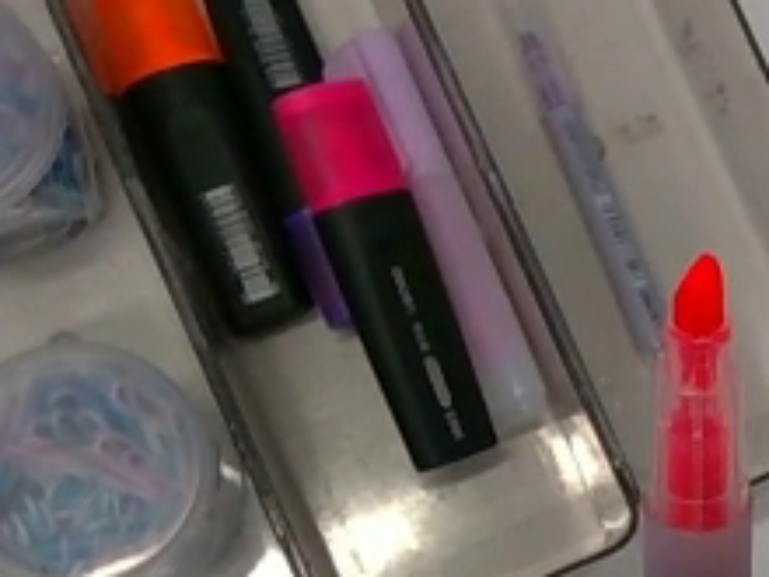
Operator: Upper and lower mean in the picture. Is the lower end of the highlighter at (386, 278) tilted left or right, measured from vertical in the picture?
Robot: right
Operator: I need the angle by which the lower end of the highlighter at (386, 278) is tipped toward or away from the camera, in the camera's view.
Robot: toward by 10°
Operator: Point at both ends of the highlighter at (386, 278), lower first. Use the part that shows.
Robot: (458, 461) and (311, 85)
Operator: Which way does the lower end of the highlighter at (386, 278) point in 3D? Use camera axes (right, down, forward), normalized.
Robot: [0.34, 0.93, -0.16]
